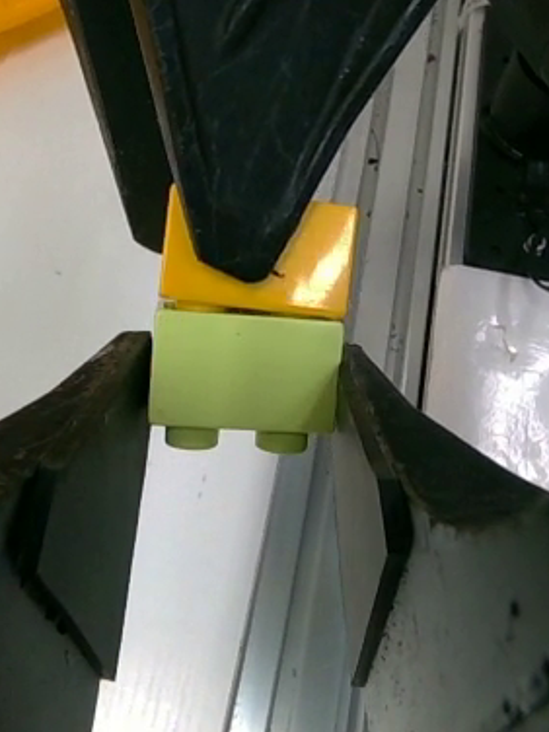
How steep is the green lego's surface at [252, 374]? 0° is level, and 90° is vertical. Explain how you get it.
Normal (right, down, forward): [0.14, 0.18, -0.97]
Up: [0.05, -0.34, -0.94]
Result: 31 deg.
